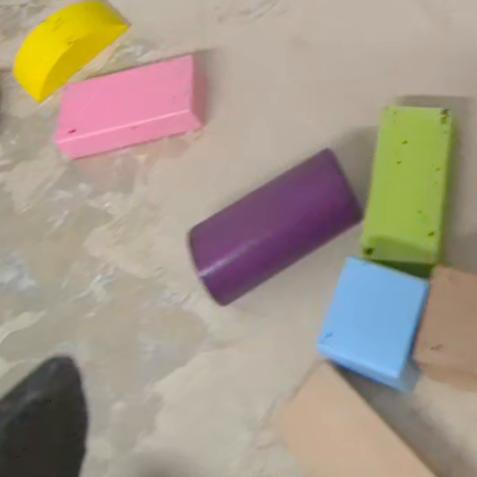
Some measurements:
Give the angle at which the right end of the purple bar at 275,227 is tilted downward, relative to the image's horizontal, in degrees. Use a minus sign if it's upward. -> -31
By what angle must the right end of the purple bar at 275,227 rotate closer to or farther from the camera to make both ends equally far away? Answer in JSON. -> {"turn": "farther", "degrees": 6}
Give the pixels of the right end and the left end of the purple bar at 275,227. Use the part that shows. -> 348,183 and 197,274
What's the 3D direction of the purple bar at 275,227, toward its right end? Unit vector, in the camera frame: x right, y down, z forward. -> [0.87, -0.46, -0.15]
